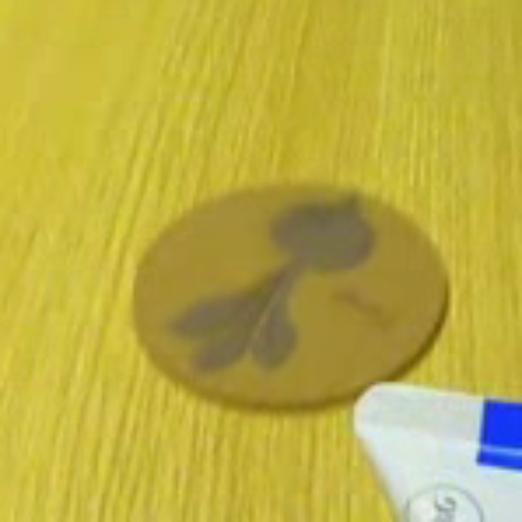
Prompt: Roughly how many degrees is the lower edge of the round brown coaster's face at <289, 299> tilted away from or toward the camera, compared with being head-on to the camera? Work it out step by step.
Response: Normal (right, down, forward): (-0.10, -0.68, -0.72)
Result: 41 degrees toward

